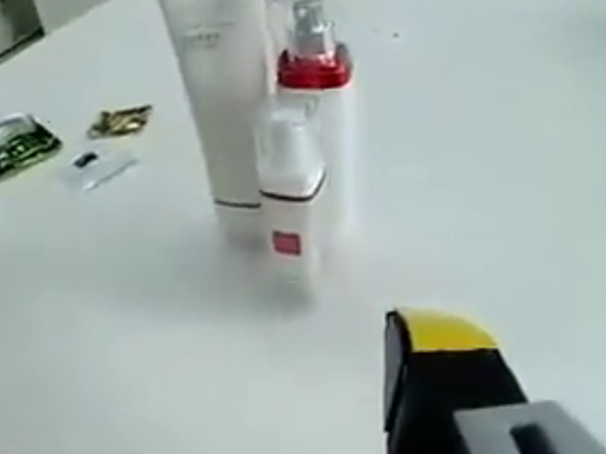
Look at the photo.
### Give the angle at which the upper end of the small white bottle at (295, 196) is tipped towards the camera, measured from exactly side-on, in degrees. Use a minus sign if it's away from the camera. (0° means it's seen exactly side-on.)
33

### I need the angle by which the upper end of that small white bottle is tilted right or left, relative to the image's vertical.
Left by 3 deg.

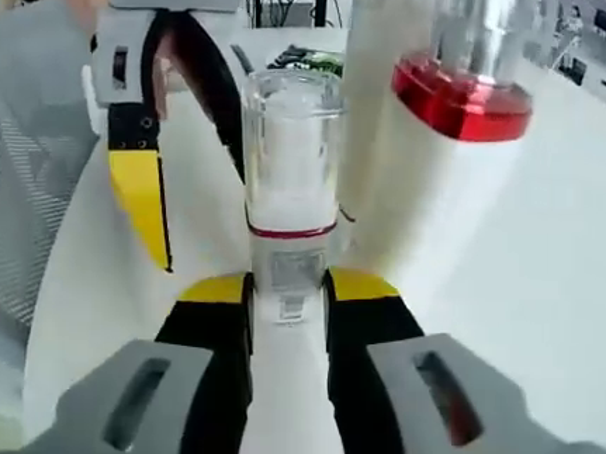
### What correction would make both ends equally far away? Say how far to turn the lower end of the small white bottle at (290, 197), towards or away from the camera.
Turn it towards the camera by 41 deg.

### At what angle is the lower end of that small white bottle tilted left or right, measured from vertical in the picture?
Left by 1 deg.

